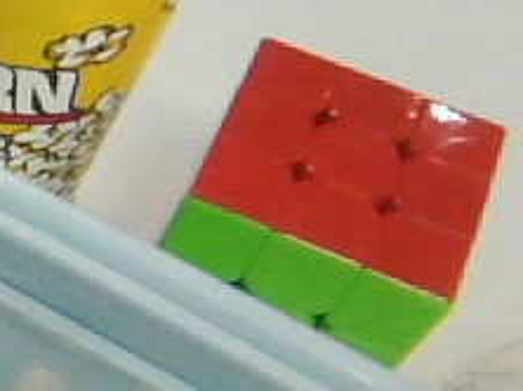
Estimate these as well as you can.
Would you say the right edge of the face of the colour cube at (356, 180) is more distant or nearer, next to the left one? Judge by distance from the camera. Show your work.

Normal (right, down, forward): x=0.35, y=-0.64, z=-0.68
Result: more distant

